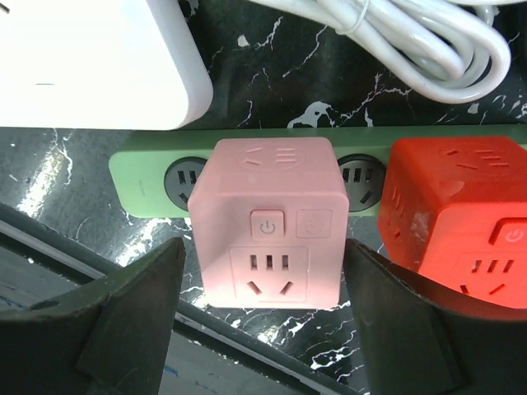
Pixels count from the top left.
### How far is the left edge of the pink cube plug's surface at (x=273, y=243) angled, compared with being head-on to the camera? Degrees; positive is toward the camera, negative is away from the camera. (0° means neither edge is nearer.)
-2

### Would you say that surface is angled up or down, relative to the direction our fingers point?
up

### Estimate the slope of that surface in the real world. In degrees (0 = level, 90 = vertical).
5 deg

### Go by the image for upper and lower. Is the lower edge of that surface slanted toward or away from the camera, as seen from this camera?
away from the camera

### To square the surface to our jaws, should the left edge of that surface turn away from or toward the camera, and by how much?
turn it toward the camera by 2 deg

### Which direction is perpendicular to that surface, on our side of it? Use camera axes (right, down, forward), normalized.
(-0.05, 0.46, -0.88)

